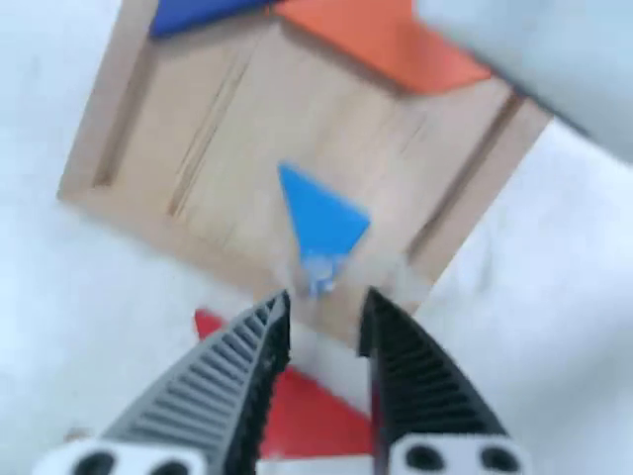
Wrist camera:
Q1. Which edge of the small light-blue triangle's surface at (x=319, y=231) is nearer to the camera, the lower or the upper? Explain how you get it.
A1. Normal (right, down, forward): (-0.08, 0.32, -0.95)
Result: Upper

